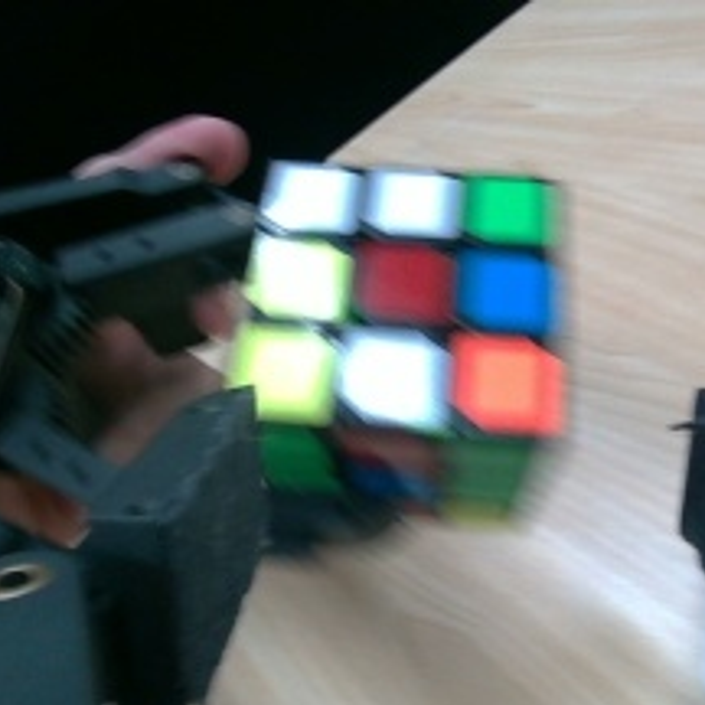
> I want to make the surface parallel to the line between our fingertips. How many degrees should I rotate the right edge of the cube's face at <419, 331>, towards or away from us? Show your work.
Normal (right, down, forward): [-0.20, -0.48, -0.85]
Line between the fingertips: [1.00, 0.00, -0.08]
Result: turn it 7° away from us
